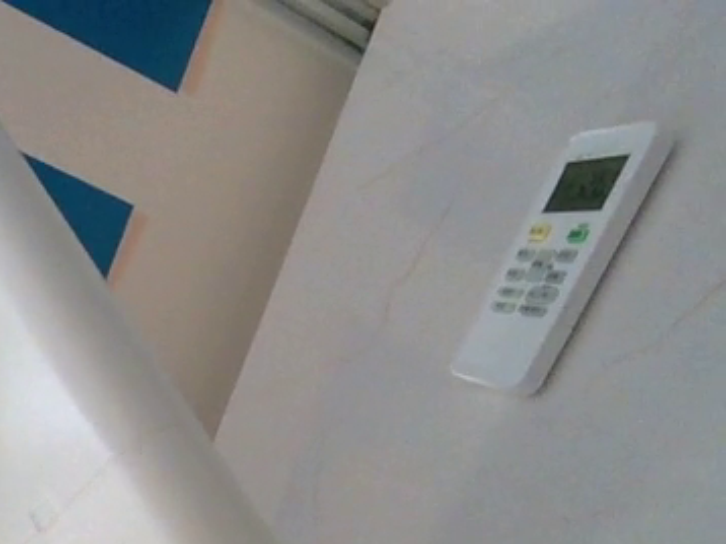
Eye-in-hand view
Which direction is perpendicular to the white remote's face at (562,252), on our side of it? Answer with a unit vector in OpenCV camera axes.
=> x=-0.77, y=-0.43, z=-0.47
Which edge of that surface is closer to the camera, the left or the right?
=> right
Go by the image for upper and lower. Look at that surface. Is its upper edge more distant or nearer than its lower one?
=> more distant
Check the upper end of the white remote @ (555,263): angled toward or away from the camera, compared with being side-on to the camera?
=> away
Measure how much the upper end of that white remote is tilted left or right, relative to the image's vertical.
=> right by 27 degrees
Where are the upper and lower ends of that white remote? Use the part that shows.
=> (631,117) and (490,389)
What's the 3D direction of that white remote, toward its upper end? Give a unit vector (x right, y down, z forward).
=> x=0.39, y=-0.90, z=0.19
